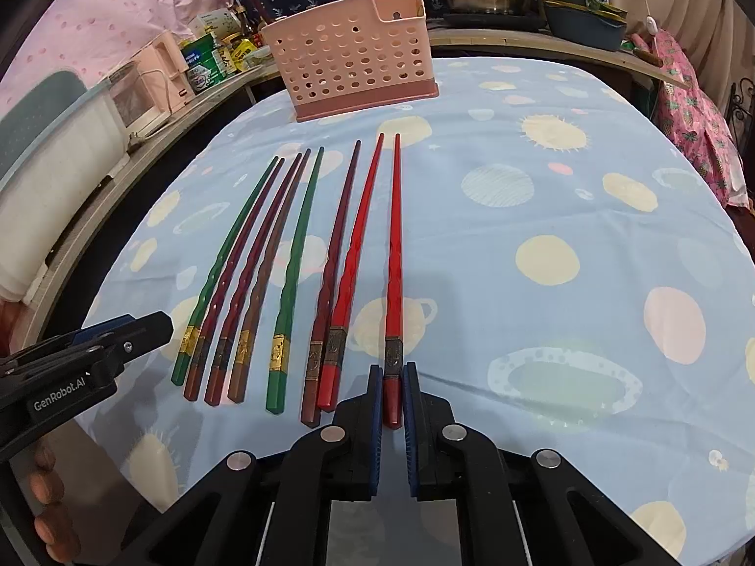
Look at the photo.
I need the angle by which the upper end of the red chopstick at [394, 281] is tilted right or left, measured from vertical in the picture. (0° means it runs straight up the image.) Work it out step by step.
Ends: upper [397, 134]; lower [391, 429]
Result: Right by 1°.
